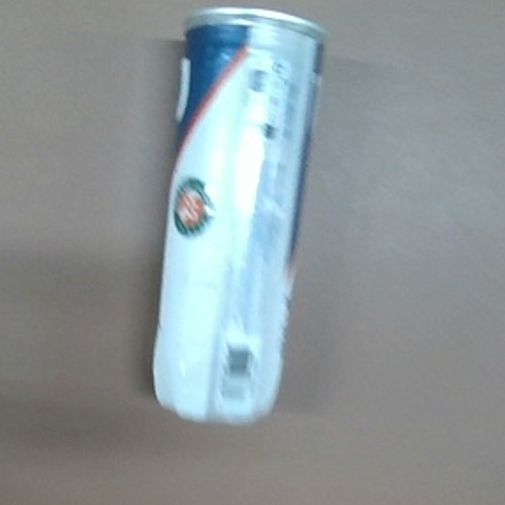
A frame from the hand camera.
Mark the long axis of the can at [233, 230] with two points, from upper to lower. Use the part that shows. [257, 9] and [211, 421]
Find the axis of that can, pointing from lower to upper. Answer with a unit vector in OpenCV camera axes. (0.12, -0.99, -0.04)
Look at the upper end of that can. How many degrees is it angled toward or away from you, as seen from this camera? 1° toward
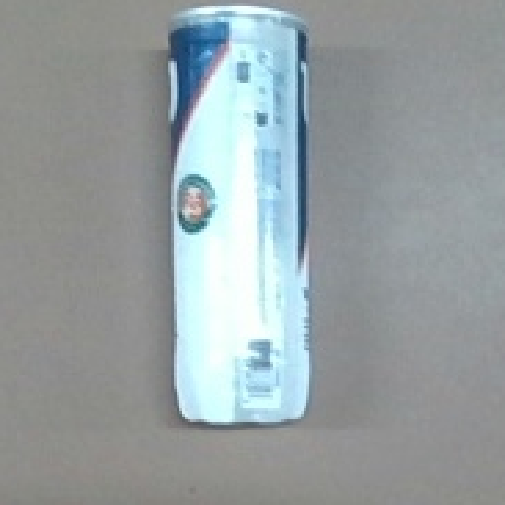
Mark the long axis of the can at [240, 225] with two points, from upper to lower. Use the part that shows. [235, 6] and [244, 424]
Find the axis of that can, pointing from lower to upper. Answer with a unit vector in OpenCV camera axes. (-0.01, -1.00, 0.08)
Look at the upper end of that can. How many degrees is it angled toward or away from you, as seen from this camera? 6° away
